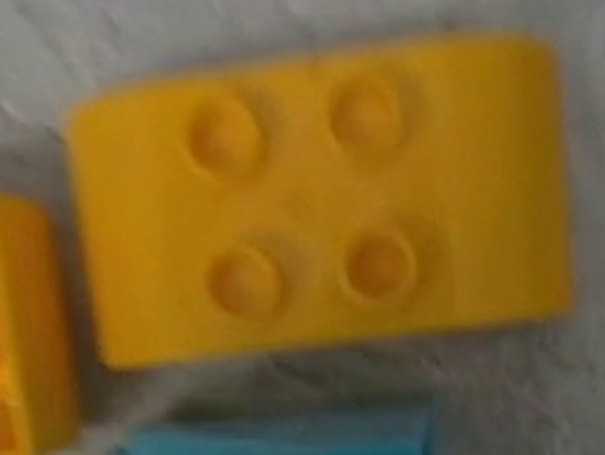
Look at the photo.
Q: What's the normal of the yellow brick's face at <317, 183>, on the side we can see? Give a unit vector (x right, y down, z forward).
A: x=-0.13, y=-0.07, z=-0.99
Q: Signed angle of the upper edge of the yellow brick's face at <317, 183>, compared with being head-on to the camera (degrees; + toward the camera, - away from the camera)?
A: -6
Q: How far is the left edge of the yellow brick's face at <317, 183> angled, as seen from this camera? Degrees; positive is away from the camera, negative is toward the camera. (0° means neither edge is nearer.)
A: 7
